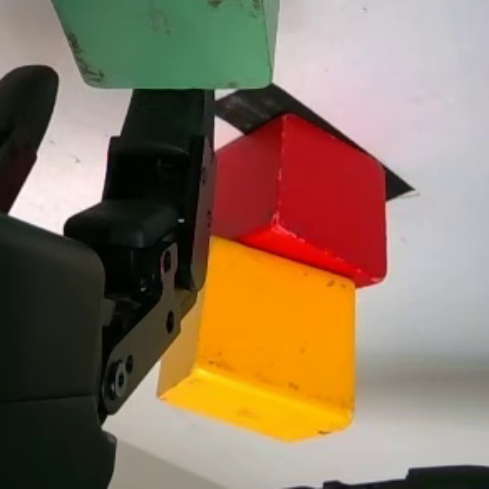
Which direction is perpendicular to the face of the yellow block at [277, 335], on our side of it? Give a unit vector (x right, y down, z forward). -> (0.37, -0.38, -0.85)
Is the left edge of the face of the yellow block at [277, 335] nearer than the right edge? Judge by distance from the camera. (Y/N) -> Y
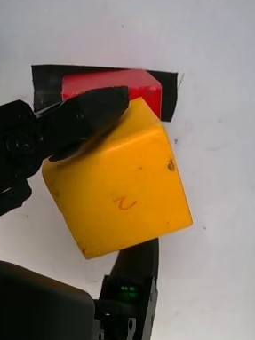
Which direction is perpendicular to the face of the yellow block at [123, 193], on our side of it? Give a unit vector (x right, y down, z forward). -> (0.11, 0.43, -0.89)
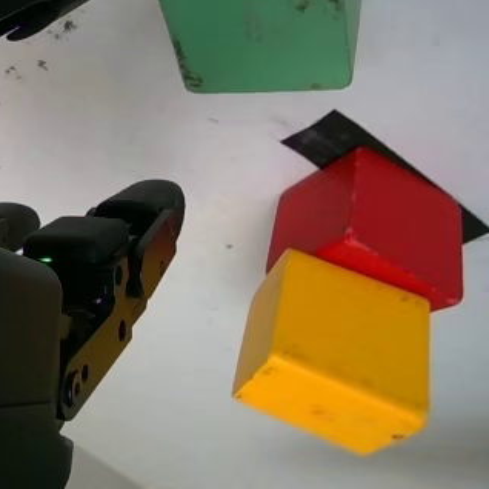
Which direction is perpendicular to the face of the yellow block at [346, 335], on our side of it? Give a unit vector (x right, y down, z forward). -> (0.30, -0.50, -0.81)
